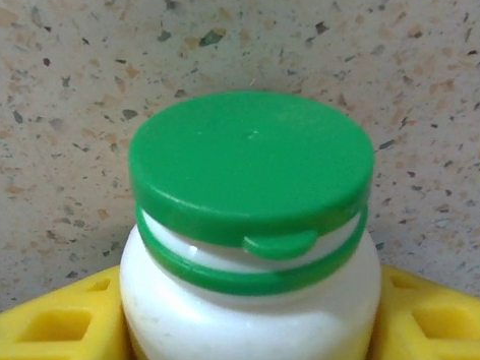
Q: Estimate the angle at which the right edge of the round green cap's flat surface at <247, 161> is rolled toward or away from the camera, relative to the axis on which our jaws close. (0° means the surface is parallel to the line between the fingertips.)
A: 1° away.
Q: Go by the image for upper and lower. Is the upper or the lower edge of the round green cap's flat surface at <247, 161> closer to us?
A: Lower.
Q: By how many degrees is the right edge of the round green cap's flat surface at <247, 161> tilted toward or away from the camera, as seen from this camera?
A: 0°.
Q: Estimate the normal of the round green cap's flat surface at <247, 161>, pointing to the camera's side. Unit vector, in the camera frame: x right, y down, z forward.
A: x=-0.01, y=-0.77, z=-0.63
